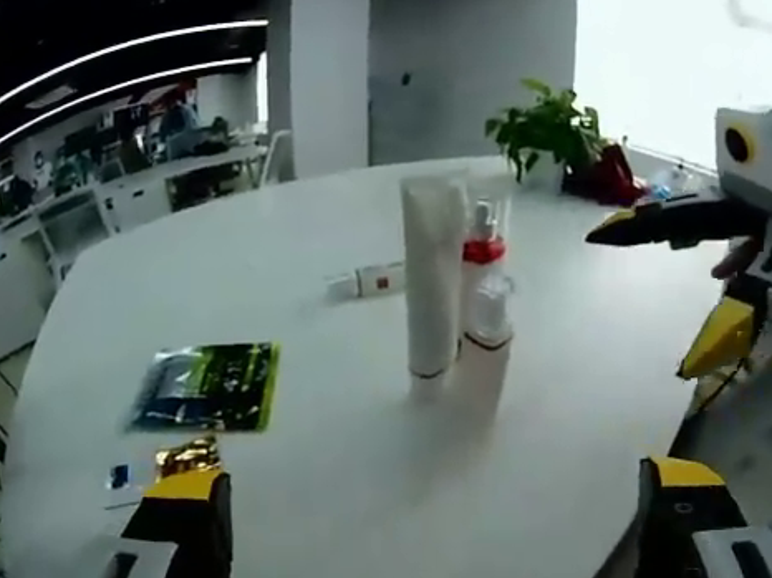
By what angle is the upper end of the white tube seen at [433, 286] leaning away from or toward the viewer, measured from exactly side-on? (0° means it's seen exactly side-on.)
30 degrees toward the viewer
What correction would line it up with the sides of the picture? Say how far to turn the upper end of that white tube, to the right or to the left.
Turn it 2 degrees to the left
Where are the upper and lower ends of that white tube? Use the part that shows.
[436, 176] and [430, 396]
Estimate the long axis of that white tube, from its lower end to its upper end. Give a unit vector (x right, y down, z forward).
(-0.04, -0.89, -0.45)
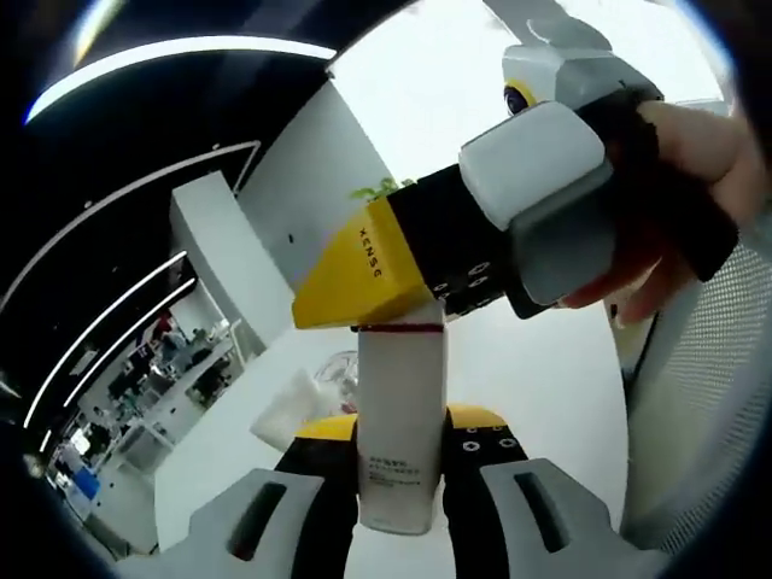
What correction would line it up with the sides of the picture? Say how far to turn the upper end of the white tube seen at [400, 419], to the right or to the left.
Turn it 1 degree to the left
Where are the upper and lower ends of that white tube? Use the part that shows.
[401, 302] and [396, 533]
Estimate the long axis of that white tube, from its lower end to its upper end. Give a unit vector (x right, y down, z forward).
(0.01, -0.99, 0.11)
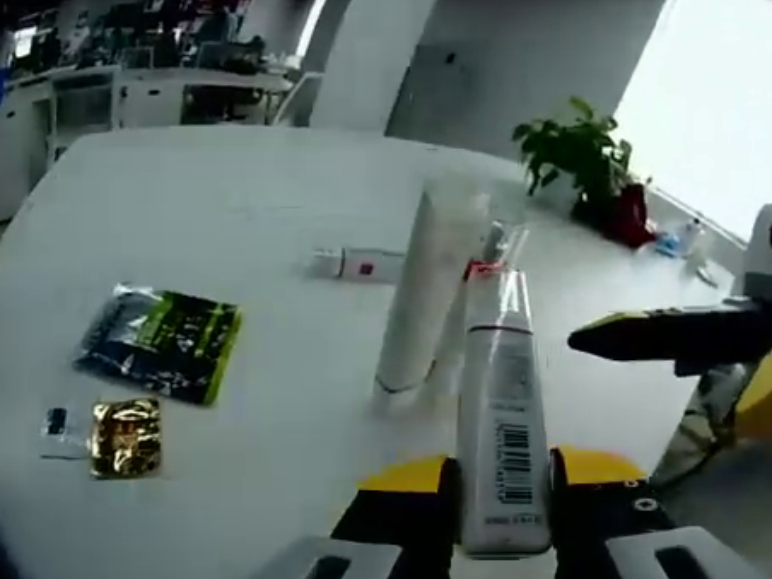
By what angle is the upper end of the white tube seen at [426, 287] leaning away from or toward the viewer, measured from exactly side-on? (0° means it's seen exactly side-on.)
31 degrees toward the viewer
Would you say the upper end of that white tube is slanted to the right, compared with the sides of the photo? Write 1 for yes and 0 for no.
1
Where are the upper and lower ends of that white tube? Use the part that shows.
[464, 178] and [394, 397]
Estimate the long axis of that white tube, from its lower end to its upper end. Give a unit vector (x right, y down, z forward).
(0.22, -0.84, -0.50)
